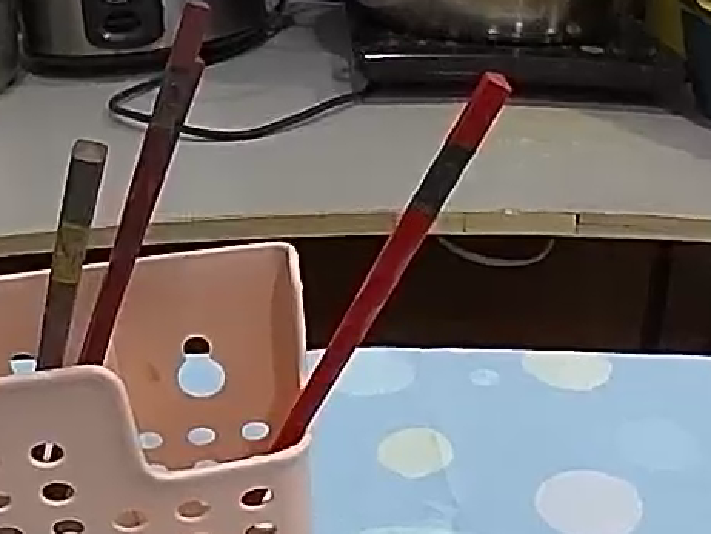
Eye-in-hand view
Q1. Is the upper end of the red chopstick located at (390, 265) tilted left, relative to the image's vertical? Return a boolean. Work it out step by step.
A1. Ends: upper (502, 75); lower (276, 456)
Result: false

